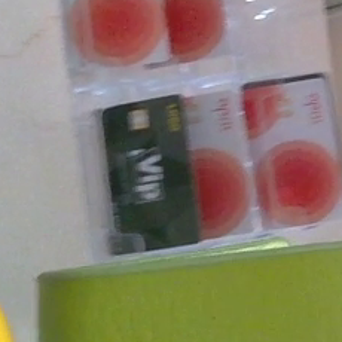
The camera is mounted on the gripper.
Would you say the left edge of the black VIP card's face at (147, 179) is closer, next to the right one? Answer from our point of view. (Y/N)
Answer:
N
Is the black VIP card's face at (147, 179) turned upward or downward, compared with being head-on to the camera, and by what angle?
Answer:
upward by 4 deg
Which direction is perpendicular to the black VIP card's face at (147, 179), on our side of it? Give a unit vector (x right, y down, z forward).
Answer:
(-0.22, -0.07, -0.97)
